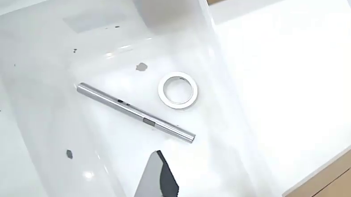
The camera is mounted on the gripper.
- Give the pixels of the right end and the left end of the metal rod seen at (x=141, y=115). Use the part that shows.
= (x=193, y=139) and (x=77, y=85)
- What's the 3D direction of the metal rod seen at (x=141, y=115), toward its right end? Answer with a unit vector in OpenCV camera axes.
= x=0.86, y=0.46, z=-0.20
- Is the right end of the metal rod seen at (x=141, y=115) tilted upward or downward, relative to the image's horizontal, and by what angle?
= 25° down
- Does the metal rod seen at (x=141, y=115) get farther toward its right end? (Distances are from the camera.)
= no
